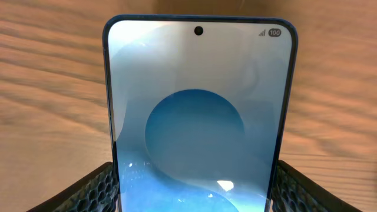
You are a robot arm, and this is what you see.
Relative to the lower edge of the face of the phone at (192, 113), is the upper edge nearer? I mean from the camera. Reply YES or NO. YES
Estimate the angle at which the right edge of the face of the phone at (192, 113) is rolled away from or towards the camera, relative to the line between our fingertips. 2 degrees towards the camera
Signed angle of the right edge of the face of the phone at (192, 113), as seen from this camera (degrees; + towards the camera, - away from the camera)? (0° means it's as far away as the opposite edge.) 2
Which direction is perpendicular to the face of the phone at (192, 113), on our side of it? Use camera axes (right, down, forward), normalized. (-0.05, 0.25, -0.97)
